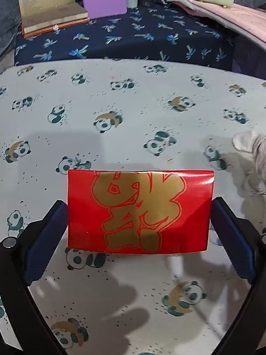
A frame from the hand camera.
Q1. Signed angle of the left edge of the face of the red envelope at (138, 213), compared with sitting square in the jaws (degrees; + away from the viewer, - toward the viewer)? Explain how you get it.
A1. Normal (right, down, forward): [-0.07, 0.03, -1.00]
Line between the fingertips: [1.00, 0.01, -0.01]
Result: 4

